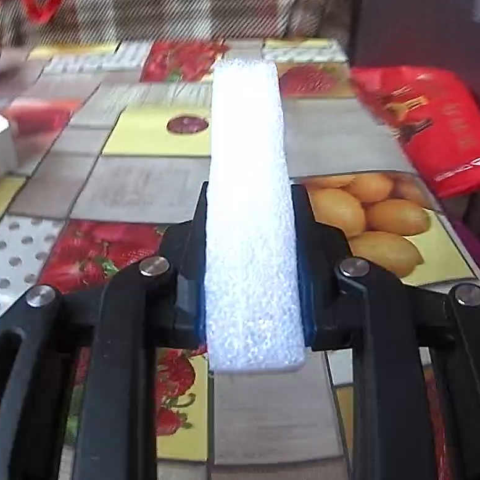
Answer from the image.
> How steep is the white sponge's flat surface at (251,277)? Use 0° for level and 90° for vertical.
25 degrees
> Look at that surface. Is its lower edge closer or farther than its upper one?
closer
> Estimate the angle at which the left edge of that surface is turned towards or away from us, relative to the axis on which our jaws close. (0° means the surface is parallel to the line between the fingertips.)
1 degree away
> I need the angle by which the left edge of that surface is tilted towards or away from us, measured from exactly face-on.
1 degree away
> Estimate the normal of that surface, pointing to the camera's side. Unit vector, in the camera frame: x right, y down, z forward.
[-0.04, -0.35, -0.94]
